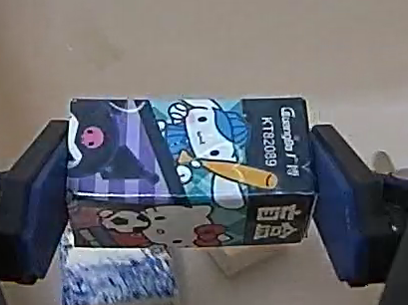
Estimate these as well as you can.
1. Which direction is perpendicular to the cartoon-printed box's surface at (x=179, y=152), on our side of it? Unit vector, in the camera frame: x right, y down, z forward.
x=0.02, y=-0.51, z=-0.86
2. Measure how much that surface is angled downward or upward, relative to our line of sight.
31° upward.
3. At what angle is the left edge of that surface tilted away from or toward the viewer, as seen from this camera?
0°.
